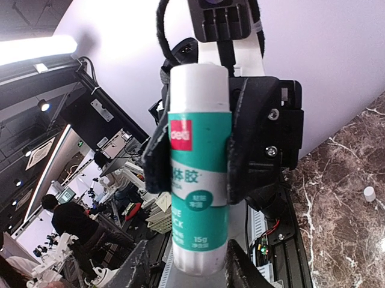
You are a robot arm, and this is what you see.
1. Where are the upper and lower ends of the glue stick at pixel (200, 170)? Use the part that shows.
(200, 63) and (197, 276)
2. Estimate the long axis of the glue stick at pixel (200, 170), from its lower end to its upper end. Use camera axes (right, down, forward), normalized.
(0.00, -0.99, -0.13)
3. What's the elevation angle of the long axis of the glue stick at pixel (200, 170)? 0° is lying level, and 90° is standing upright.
46°
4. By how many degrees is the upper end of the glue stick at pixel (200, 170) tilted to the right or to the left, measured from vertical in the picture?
to the right by 1°
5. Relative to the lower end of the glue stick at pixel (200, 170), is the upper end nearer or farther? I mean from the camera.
nearer
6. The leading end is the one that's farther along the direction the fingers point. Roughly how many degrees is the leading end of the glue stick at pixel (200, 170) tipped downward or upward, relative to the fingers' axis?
upward by 72°
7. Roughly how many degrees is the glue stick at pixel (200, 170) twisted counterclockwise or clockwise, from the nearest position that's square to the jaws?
clockwise by 1°
